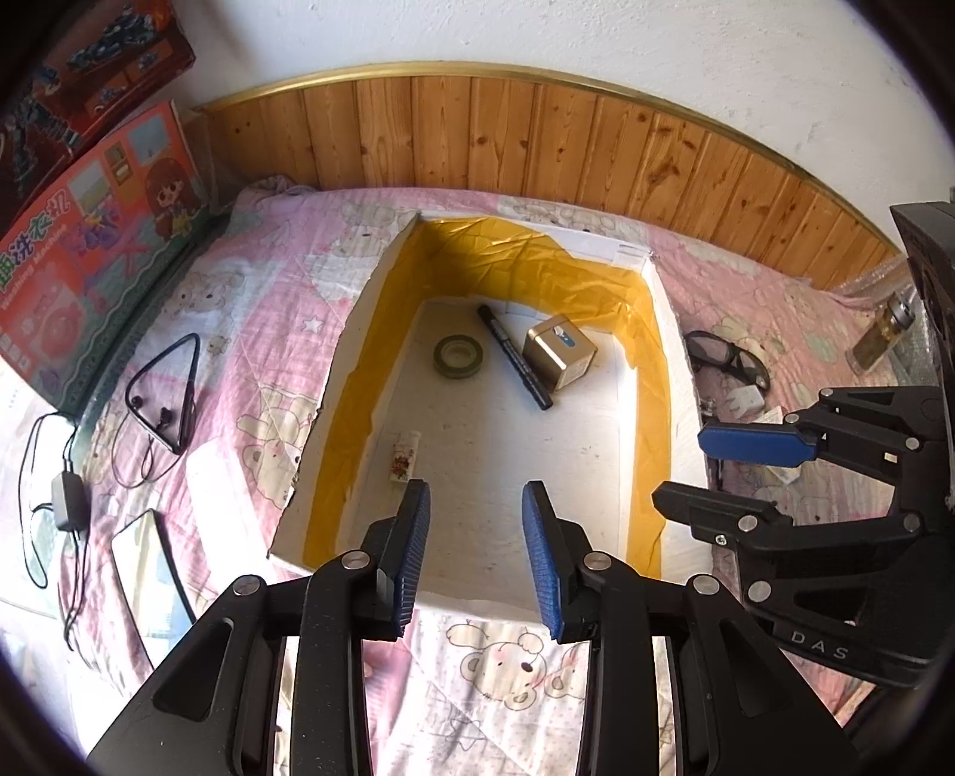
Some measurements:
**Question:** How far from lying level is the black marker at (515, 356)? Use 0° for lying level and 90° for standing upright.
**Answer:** 0 degrees

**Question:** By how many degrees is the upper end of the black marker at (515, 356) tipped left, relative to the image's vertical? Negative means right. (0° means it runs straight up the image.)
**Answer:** 34

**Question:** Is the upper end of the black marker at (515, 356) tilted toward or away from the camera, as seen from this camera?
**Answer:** away from the camera

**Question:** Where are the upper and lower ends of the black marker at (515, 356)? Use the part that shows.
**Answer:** (480, 306) and (549, 408)

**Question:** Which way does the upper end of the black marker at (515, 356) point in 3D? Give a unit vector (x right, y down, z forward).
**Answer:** (-0.44, -0.77, 0.46)

